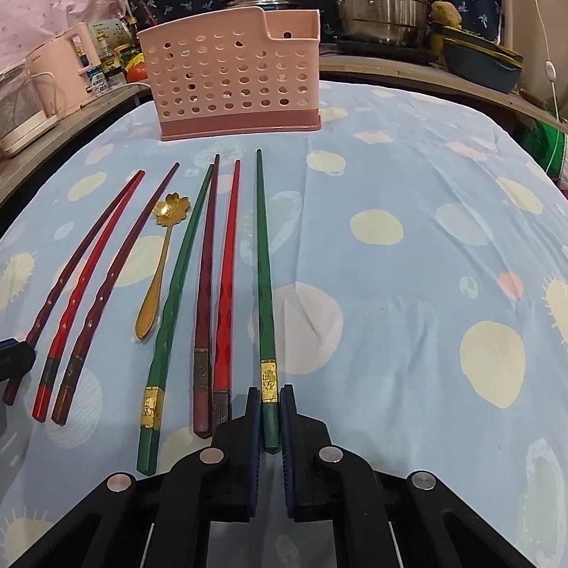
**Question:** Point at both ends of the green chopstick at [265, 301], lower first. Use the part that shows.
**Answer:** [272, 453] and [258, 149]

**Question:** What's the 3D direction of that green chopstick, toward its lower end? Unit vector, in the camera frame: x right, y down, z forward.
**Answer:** [0.07, 0.76, -0.65]

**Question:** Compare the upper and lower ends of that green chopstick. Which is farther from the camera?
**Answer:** Upper.

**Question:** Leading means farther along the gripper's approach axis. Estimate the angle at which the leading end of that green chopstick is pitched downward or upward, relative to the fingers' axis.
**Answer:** 42° up.

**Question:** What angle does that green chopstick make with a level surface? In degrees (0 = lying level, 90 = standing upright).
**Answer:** 1°.

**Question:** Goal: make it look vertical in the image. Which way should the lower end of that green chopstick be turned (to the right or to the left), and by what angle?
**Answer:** Turn it 3° left.

